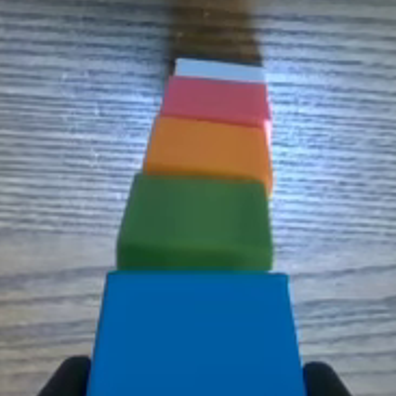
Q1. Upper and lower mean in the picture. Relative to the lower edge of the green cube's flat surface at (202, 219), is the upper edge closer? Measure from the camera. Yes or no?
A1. No.

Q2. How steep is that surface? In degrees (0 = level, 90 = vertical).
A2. 82 degrees.

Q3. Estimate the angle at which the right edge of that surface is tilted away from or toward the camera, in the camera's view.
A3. 4 degrees away from the camera.

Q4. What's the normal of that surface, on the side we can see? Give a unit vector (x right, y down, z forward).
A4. x=0.04, y=-0.83, z=-0.55

